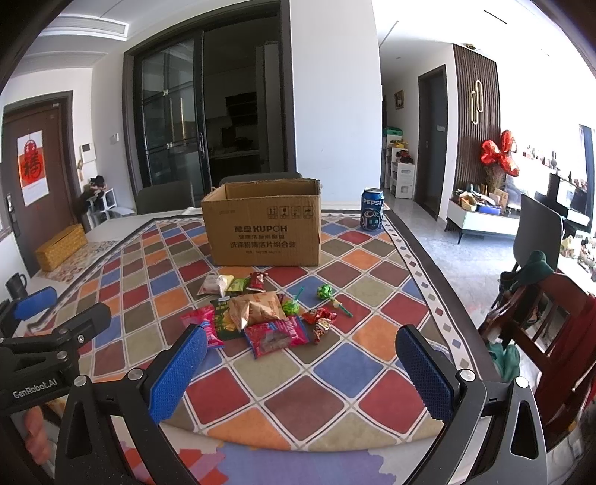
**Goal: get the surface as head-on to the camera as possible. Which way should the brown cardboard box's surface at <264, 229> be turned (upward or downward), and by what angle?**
Turn it 26° up.

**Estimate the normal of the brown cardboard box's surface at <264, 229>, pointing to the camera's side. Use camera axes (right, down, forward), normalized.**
(-0.07, 0.48, -0.87)

